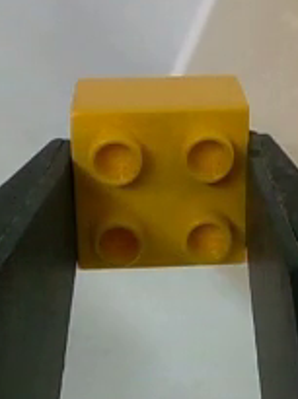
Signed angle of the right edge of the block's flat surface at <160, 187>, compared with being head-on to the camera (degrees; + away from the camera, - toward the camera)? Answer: 1
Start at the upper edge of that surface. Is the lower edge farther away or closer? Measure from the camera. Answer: farther away
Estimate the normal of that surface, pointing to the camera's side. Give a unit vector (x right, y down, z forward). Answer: (0.01, 0.42, -0.91)
